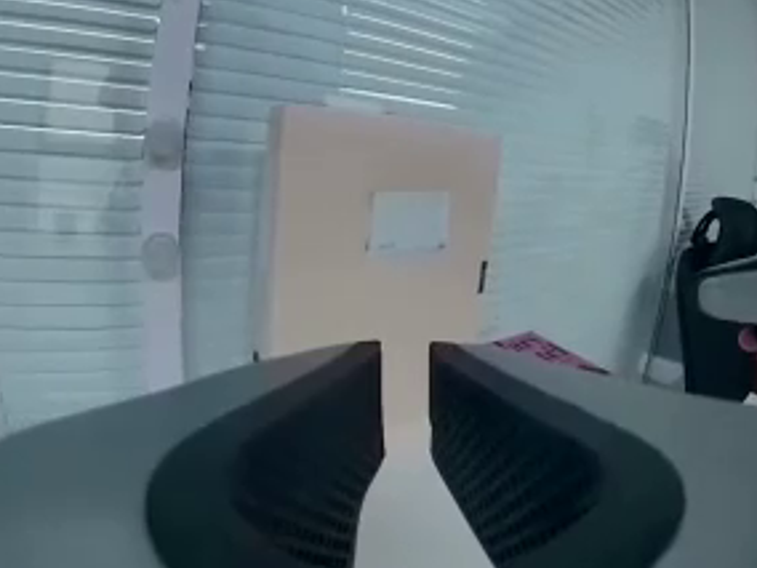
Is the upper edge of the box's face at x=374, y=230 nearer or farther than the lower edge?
nearer

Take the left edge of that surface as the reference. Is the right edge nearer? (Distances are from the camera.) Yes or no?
no

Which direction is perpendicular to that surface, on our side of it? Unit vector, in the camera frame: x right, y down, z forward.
[0.49, 0.33, -0.80]

